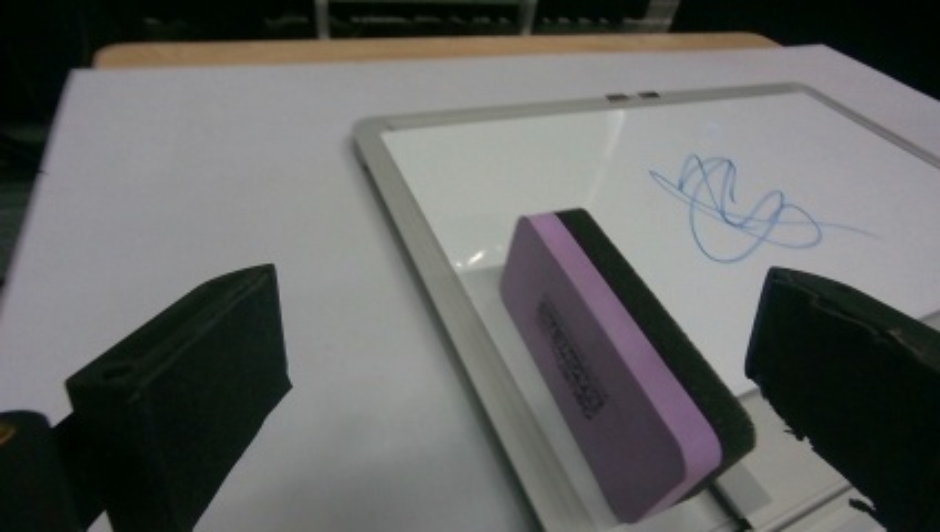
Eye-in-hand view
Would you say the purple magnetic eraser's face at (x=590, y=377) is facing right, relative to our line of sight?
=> No
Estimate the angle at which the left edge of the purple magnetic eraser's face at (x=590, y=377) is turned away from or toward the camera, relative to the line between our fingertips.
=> 67 degrees away
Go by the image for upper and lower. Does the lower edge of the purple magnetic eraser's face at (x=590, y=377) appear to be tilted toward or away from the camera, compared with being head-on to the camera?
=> Away
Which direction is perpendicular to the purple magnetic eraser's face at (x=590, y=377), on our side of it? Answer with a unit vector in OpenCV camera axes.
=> [-0.92, 0.14, -0.36]
